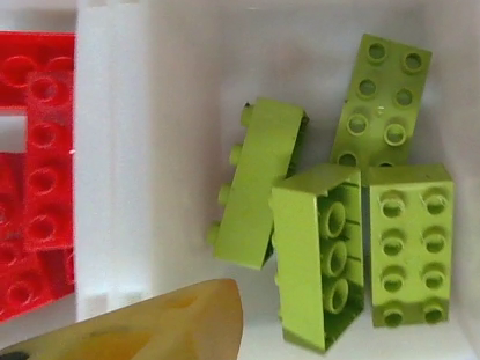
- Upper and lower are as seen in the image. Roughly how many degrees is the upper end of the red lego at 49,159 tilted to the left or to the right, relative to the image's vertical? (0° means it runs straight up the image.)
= 1 degree to the right
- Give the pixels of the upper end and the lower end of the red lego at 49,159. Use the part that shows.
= 51,70 and 47,250
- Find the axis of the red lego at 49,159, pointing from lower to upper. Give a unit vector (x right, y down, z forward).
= (-0.03, -1.00, -0.01)
